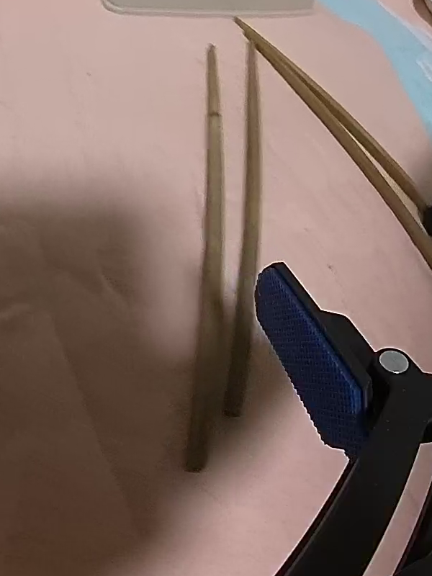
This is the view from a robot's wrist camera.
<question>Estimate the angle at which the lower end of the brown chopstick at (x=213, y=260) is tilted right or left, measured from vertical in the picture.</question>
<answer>2 degrees left</answer>
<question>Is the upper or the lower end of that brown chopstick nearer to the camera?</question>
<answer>lower</answer>
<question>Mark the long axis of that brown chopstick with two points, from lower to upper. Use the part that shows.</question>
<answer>(x=193, y=471) and (x=209, y=45)</answer>
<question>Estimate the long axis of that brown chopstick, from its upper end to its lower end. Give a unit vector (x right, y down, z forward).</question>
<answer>x=-0.02, y=0.90, z=-0.44</answer>
